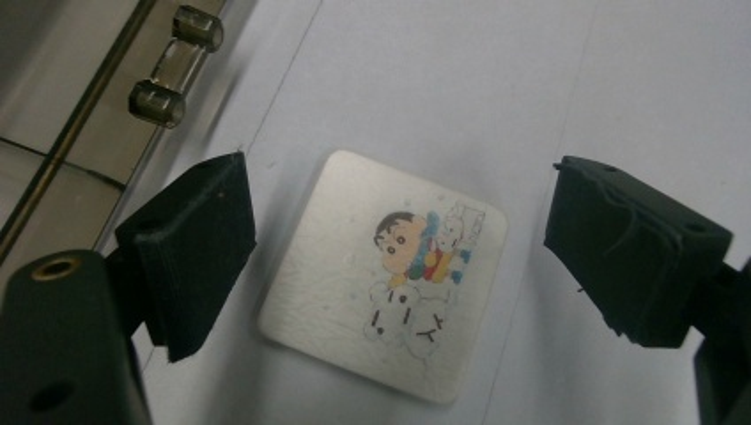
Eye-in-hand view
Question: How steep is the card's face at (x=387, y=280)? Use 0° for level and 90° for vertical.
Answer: 5 degrees

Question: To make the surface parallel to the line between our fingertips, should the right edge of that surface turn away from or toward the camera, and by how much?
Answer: Turn it toward the camera by 1 degree

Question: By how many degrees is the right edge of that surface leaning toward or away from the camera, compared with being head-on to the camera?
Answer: Away by 3 degrees

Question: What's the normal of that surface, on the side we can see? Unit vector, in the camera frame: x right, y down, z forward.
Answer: [0.02, -0.15, -0.99]

